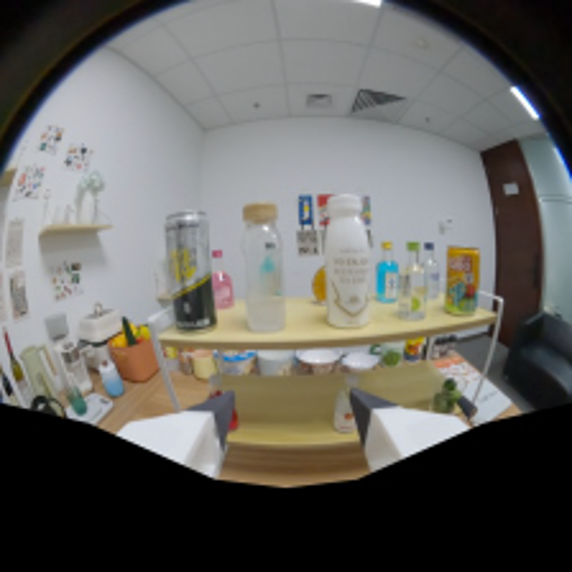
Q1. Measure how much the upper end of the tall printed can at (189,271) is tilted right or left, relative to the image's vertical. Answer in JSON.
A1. {"direction": "left", "degrees": 6}

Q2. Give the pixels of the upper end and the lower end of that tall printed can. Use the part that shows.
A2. (186,211) and (198,331)

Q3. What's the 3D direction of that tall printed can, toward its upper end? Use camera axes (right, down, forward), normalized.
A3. [-0.05, -0.98, -0.18]

